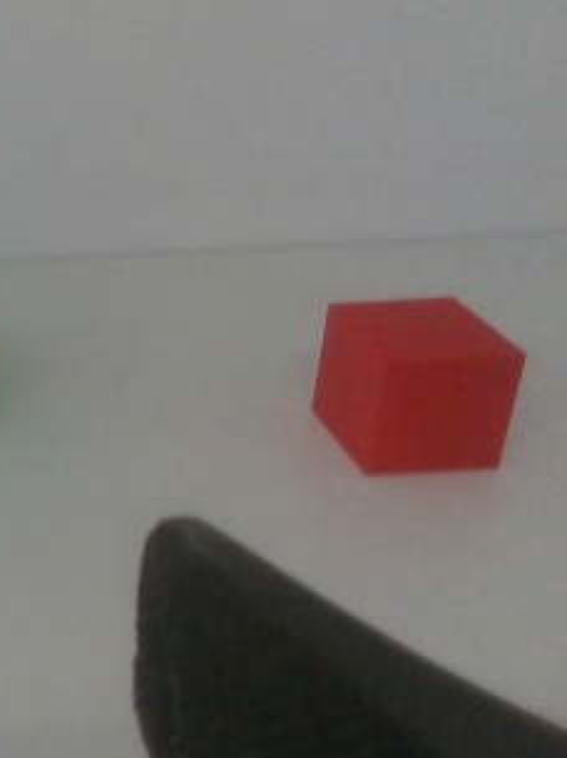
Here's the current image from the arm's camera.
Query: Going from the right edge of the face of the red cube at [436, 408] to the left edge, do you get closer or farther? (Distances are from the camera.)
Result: Closer.
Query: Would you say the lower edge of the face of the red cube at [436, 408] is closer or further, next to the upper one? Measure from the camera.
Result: Further.
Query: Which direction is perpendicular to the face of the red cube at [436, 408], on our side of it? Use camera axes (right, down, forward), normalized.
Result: [0.30, 0.44, -0.85]
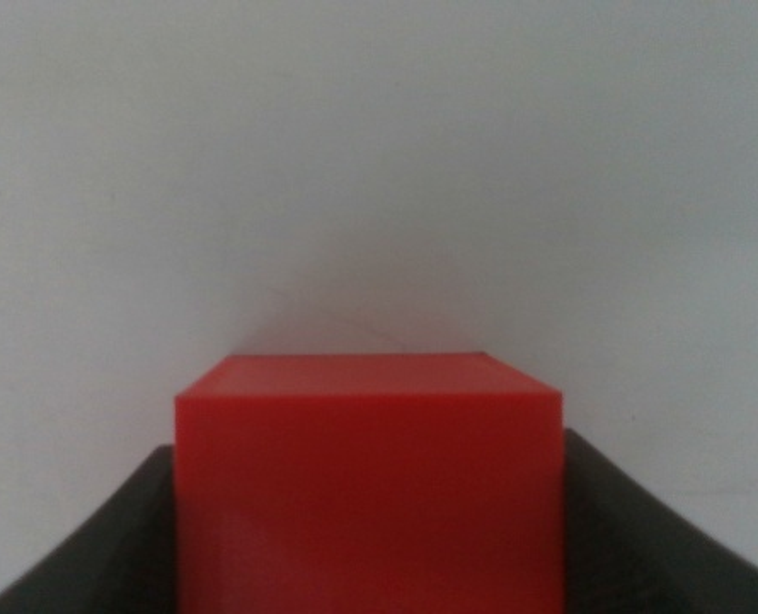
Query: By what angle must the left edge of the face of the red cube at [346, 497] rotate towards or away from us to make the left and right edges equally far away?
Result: Turn it 4° away from us.
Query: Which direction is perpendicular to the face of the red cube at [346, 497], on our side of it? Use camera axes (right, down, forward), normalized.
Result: [0.10, -0.01, -0.99]
